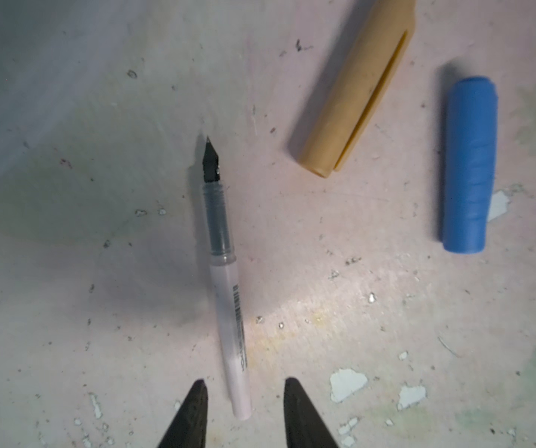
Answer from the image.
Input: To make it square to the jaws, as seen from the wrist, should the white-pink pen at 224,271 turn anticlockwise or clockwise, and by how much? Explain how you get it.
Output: Ends: upper 207,137; lower 242,420
Axis, lower to upper (right, down, forward): x=-0.08, y=-0.97, z=-0.21
Fingers: x=-0.10, y=-0.38, z=0.92
Result: Turn it 6 deg clockwise.
